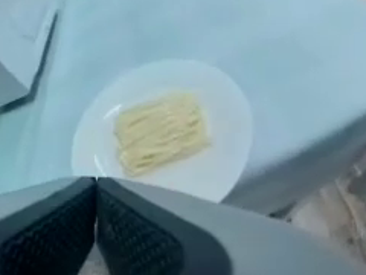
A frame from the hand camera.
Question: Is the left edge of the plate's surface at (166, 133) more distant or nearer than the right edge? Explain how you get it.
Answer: Normal (right, down, forward): x=-0.22, y=-0.42, z=-0.88
Result: More distant

